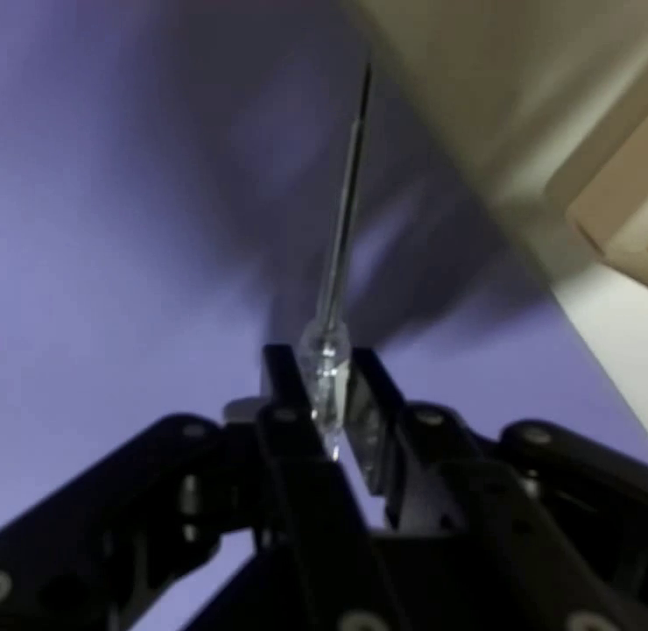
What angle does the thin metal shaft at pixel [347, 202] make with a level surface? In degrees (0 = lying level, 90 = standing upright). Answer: 3 deg
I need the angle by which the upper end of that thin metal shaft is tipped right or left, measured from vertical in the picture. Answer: Right by 9 deg
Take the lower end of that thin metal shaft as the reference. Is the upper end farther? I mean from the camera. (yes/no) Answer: No
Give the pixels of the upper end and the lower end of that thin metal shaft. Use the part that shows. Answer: [369, 61] and [326, 331]
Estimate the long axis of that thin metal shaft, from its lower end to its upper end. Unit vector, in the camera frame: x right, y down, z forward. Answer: (0.14, -0.90, -0.41)
